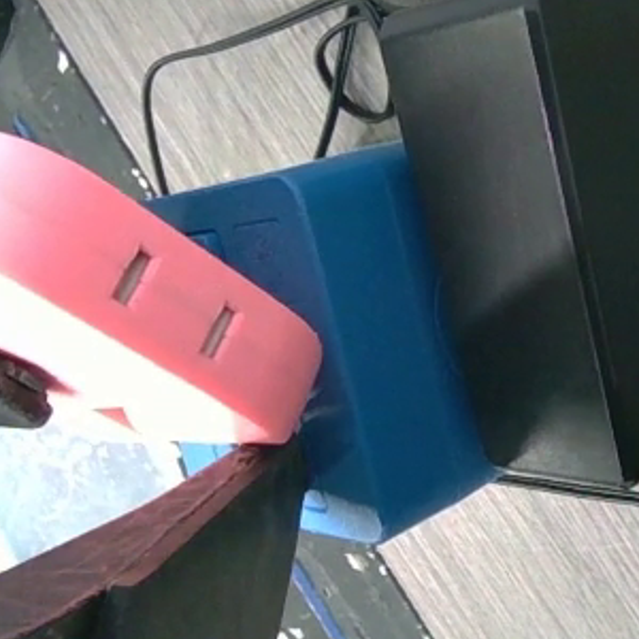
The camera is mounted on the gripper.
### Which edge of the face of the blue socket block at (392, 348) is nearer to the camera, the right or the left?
Left

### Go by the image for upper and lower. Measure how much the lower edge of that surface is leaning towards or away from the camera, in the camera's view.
0 degrees

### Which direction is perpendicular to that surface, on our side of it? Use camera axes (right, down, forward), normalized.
[0.45, -0.03, -0.89]

